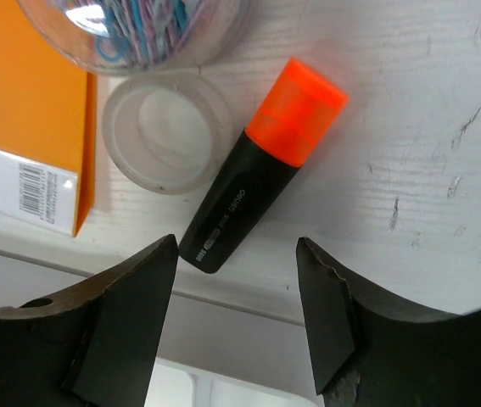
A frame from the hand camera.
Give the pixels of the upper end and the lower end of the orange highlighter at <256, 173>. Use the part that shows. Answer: <323, 77> and <192, 265>
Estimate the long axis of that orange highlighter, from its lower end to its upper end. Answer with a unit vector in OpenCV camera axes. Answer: (0.50, -0.71, -0.50)
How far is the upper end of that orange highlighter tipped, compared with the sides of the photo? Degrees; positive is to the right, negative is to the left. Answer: 35
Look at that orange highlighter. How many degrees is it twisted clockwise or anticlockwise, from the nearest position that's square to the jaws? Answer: 31 degrees clockwise.
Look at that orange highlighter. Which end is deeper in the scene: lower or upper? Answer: Lower.
